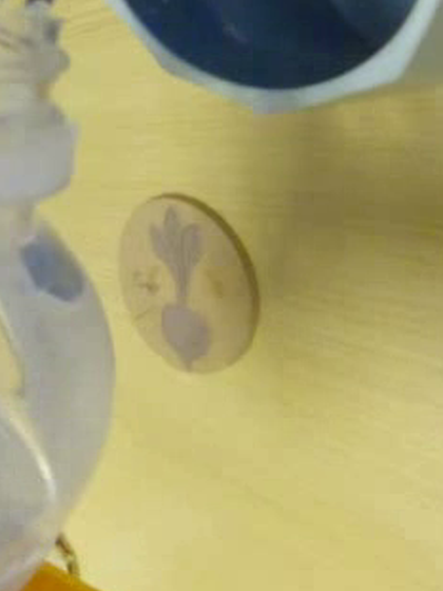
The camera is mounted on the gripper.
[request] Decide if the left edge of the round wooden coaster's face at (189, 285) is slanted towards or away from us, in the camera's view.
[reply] away from us
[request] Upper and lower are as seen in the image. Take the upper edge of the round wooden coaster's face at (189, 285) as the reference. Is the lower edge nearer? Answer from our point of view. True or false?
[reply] false
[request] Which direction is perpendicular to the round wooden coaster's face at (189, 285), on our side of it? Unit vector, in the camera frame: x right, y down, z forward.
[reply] (-0.73, 0.26, -0.63)
